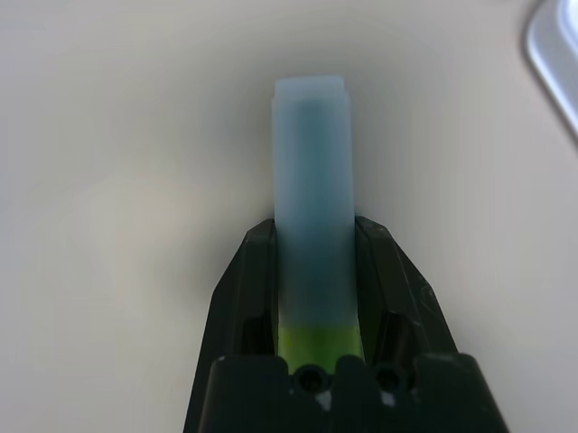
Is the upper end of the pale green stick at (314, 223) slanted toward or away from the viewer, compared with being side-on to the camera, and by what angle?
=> Toward by 1°.
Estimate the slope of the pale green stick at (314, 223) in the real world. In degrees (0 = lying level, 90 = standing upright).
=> 0°.
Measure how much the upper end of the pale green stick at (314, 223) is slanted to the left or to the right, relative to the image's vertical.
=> Left by 2°.
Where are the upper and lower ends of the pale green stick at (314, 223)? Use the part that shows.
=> (310, 77) and (317, 372)
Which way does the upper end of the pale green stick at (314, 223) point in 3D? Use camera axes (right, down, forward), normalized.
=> x=-0.03, y=-1.00, z=0.00
